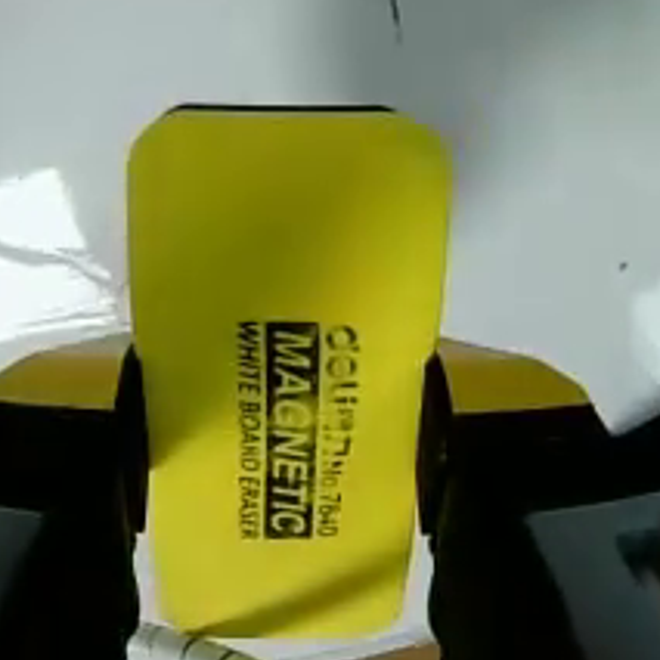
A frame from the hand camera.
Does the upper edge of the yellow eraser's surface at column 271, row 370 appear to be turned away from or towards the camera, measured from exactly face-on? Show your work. Normal (right, down, forward): [0.08, 0.38, -0.92]
Result: Towards.
